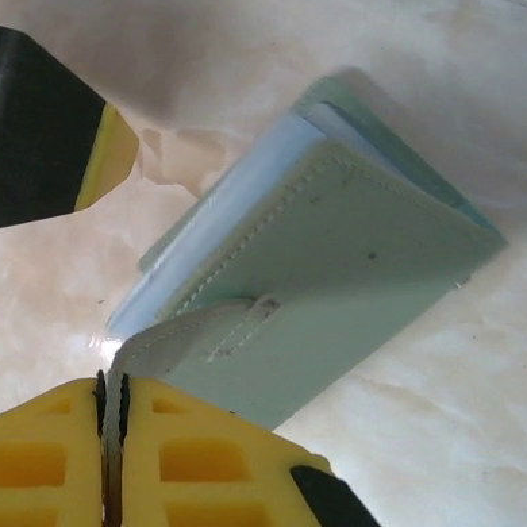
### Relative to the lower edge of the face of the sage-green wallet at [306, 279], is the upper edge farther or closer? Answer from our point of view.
closer

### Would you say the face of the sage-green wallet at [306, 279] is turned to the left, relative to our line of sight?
no

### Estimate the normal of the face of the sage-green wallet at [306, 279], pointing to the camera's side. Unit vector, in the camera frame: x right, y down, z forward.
x=0.48, y=0.65, z=-0.59

